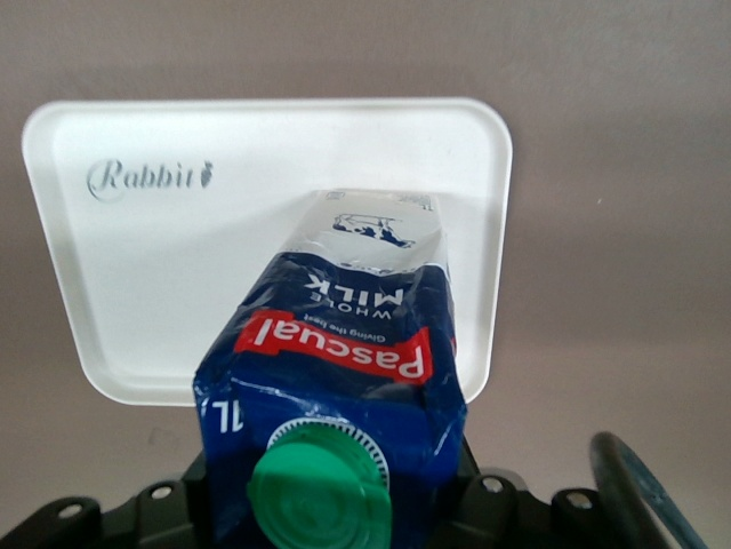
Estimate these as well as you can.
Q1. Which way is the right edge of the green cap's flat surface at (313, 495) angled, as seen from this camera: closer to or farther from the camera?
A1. Closer.

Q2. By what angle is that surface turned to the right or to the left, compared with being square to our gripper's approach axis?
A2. 7° left.

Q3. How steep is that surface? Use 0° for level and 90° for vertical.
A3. 11°.

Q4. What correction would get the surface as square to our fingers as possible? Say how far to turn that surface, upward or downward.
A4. Turn it 4° up.

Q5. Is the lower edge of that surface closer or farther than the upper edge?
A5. Farther.

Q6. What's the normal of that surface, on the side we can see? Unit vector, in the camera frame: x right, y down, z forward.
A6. (-0.12, 0.18, -0.98)

